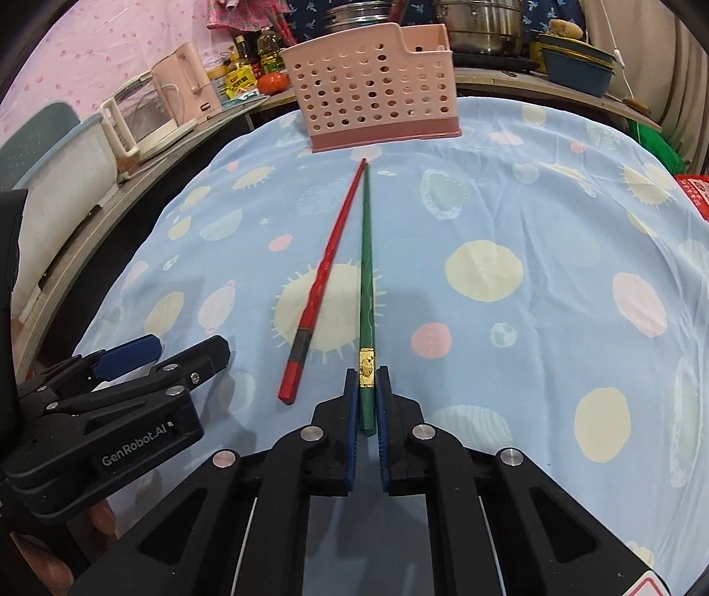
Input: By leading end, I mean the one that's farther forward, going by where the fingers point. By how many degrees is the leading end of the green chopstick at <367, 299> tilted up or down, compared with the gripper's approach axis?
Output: Up by 37°
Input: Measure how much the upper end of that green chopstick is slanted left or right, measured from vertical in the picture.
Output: 0°
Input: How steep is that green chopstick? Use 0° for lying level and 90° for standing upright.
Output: 2°
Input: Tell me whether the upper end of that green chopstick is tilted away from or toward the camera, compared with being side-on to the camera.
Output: Away
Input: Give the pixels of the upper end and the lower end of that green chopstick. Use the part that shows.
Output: <366, 163> and <368, 435>
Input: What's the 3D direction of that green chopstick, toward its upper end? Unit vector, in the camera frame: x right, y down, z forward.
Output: [0.02, -0.76, 0.65]
